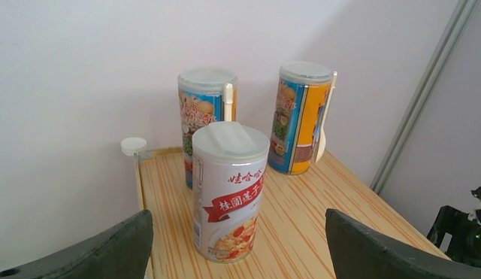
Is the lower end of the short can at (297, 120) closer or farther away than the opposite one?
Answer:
farther away
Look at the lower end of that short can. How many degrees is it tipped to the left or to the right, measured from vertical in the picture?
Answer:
12° left
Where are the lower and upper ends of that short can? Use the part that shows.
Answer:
(285, 173) and (309, 62)
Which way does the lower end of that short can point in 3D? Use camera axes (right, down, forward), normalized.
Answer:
(-0.08, 0.87, 0.48)
